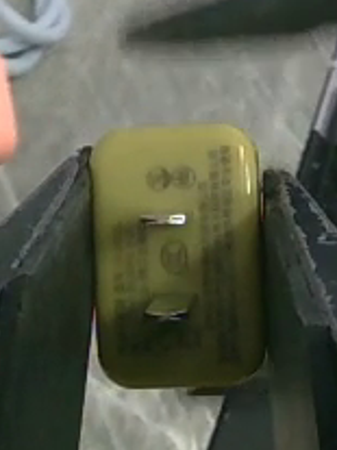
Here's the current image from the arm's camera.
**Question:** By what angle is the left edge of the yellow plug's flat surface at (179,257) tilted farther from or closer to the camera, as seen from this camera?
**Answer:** Farther by 2 degrees

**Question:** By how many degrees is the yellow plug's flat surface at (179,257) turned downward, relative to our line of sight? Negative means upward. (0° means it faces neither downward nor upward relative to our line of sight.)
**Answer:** 0

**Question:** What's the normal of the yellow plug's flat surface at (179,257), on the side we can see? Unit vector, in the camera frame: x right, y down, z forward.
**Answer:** (-0.05, -0.03, -1.00)

